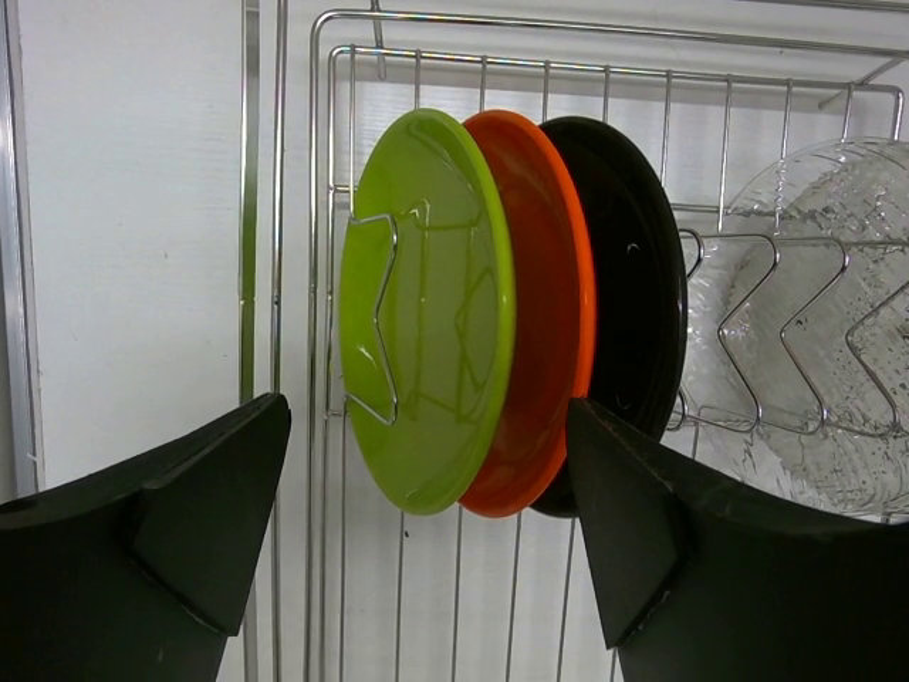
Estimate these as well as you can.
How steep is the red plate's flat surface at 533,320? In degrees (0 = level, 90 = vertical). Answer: 64°
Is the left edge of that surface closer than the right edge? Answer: No
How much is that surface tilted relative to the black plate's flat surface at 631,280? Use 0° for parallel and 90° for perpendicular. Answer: 8°
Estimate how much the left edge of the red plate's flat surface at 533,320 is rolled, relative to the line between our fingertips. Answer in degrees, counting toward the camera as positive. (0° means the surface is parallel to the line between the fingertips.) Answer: -60
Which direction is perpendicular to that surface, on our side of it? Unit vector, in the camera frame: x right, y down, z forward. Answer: [-0.86, 0.01, -0.50]
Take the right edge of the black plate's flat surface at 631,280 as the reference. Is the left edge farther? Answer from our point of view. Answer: Yes
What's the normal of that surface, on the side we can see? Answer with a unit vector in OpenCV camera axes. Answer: [-0.79, 0.00, -0.62]
